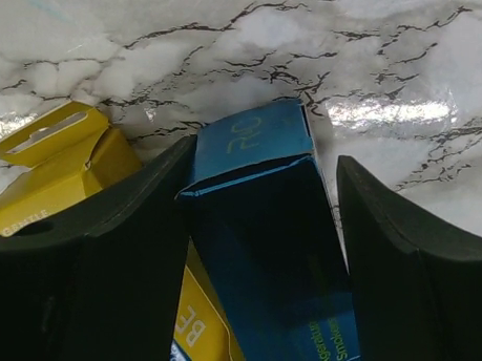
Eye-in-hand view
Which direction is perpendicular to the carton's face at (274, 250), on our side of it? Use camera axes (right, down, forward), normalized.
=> x=-0.04, y=0.43, z=-0.90
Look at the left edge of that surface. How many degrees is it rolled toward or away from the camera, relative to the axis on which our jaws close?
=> 4° toward.
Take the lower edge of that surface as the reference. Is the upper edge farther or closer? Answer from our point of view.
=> Closer.
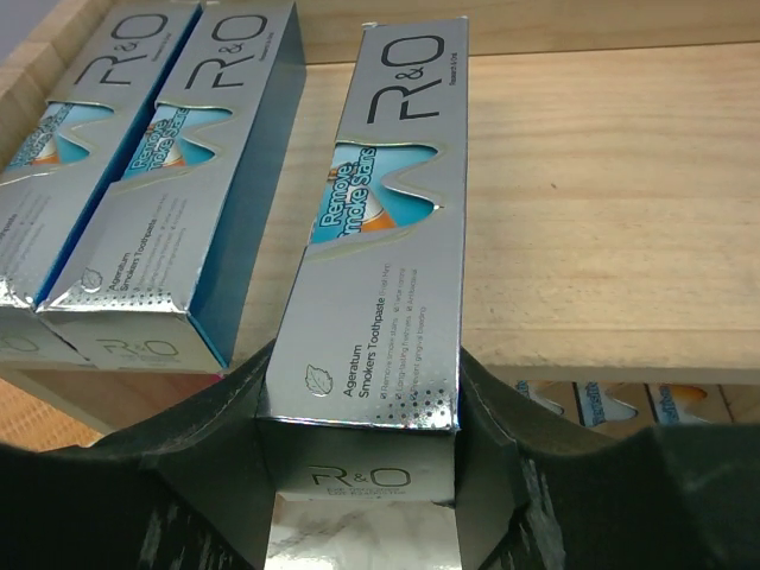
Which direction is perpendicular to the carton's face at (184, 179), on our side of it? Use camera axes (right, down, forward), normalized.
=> x=-0.07, y=-0.57, z=-0.82
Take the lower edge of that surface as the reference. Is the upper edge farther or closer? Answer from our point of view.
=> Farther.
